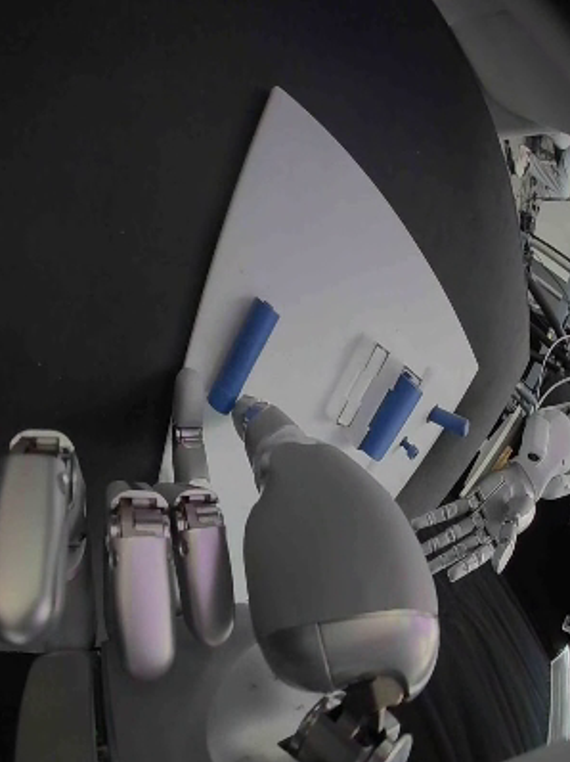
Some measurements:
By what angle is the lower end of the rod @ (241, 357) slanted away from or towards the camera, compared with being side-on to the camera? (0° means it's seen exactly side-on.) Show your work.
Ends: lower (215, 409); upper (269, 305)
Axis, upper to lower (right, down, forward): (-0.59, 0.76, 0.27)
Result: 18 degrees away from the camera
